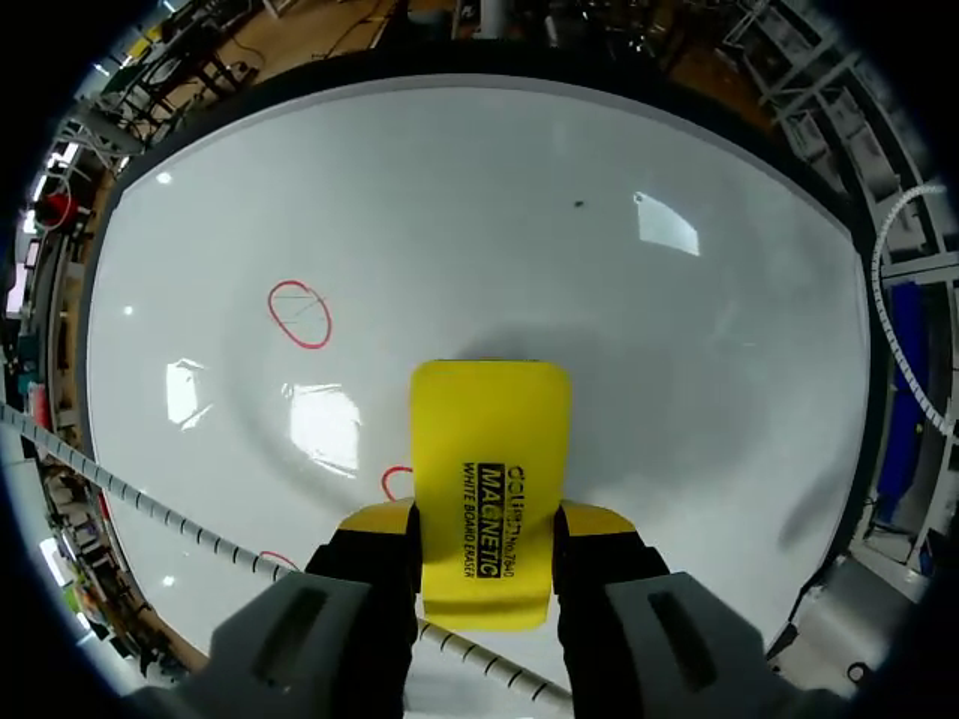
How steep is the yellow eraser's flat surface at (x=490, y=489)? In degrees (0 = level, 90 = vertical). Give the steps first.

Normal (right, down, forward): [-0.01, -0.04, -1.00]
Up: [-0.02, -0.01, -1.00]
Result: 2°

